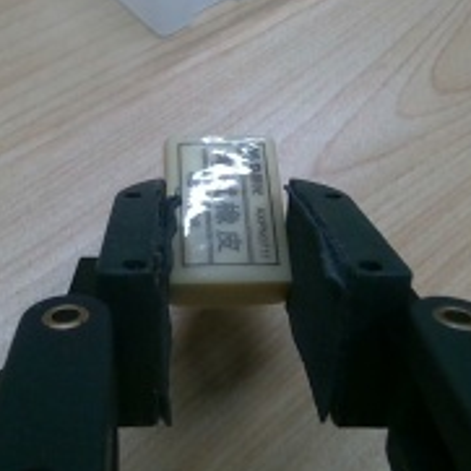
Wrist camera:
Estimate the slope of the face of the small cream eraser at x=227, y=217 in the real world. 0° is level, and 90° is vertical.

5 degrees

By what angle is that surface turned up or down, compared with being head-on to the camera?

34 degrees up

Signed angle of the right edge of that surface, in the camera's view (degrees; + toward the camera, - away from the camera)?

-3

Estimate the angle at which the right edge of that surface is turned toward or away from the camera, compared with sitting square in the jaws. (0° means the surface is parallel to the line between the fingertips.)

2 degrees toward

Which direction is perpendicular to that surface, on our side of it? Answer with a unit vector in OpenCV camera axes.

x=0.06, y=-0.54, z=-0.84

